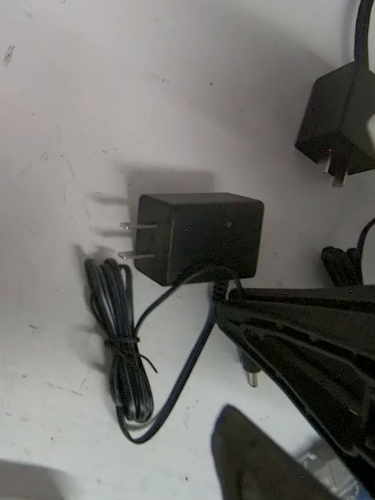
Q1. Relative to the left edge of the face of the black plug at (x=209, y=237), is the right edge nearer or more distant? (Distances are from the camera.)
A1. more distant

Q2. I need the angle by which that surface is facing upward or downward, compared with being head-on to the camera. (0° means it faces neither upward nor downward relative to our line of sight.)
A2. down by 4°

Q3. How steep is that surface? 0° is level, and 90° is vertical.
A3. 10°

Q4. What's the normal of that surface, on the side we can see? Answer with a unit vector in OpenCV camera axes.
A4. [0.61, 0.08, -0.79]

